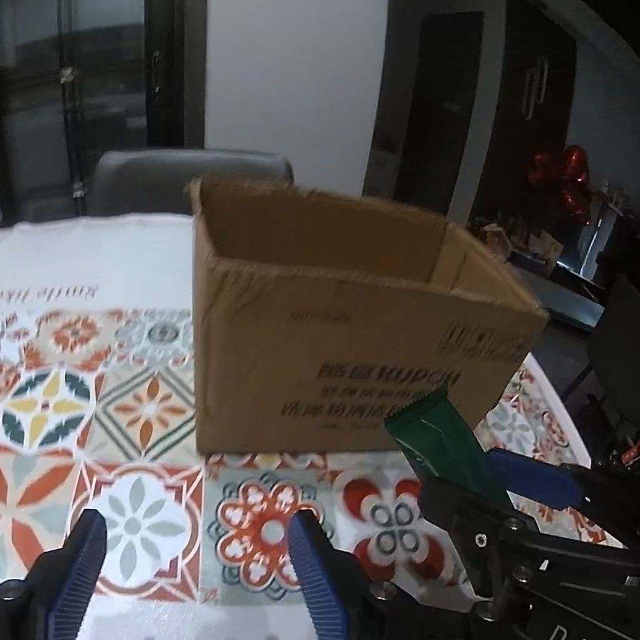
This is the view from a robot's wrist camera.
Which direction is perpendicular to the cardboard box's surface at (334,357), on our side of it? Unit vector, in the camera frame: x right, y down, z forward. [0.23, 0.60, -0.76]
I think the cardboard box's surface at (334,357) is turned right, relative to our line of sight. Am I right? yes
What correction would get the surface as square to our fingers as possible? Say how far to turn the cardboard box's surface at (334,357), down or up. turn it 37° up
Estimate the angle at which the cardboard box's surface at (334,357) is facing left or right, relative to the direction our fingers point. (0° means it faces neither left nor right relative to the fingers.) 0°
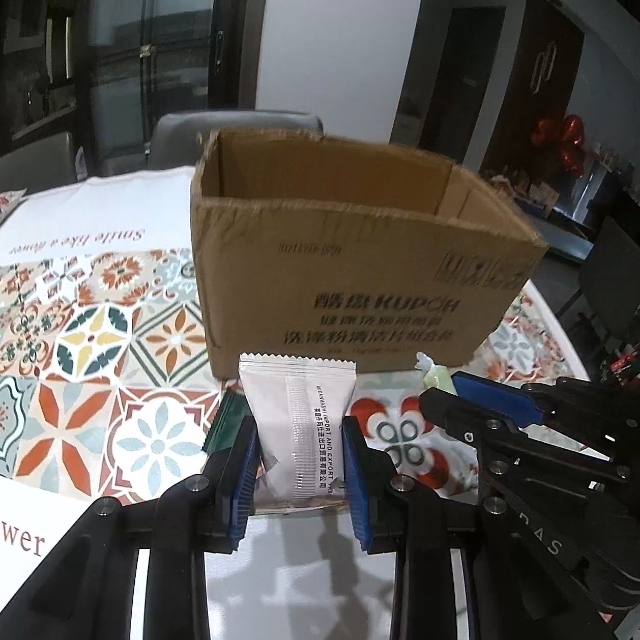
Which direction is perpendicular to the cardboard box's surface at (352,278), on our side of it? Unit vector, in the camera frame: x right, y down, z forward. [0.16, 0.75, -0.64]
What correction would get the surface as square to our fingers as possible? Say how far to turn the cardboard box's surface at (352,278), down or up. turn it 39° up
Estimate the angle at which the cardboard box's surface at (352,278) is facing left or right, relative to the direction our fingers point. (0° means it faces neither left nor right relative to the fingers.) 8° right
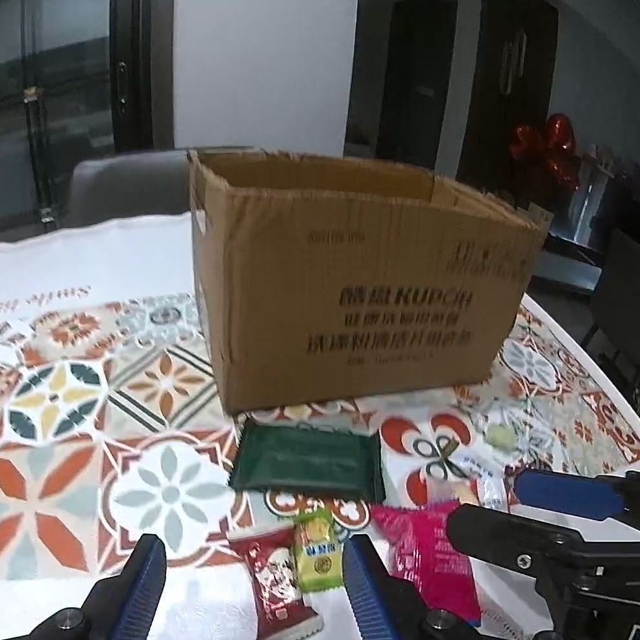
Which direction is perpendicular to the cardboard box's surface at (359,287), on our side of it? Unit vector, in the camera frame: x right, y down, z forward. [0.34, 0.55, -0.76]
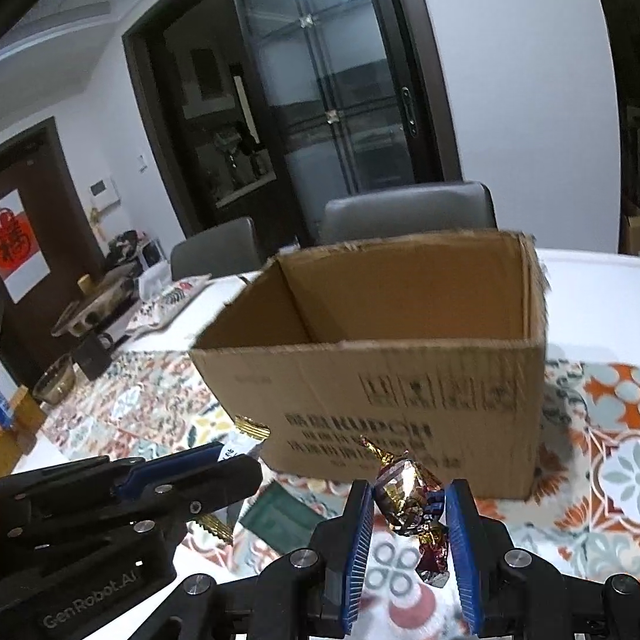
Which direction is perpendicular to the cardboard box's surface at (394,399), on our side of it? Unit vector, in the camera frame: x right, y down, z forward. [-0.39, 0.59, -0.71]
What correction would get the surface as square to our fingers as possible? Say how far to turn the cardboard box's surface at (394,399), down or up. turn it 33° up
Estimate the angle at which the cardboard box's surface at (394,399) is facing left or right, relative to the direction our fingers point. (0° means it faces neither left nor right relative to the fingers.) 15° left
